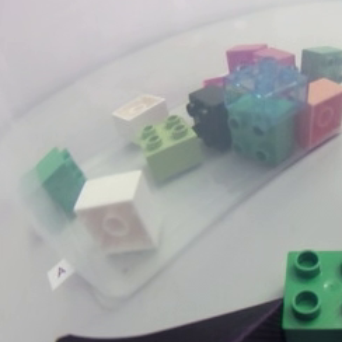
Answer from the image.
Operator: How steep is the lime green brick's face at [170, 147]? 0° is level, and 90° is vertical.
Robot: 83 degrees
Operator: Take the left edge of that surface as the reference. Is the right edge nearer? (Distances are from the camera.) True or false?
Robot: false
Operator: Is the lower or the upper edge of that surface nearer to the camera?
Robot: upper
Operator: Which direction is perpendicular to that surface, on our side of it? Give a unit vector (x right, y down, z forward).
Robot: (0.53, 0.46, -0.71)
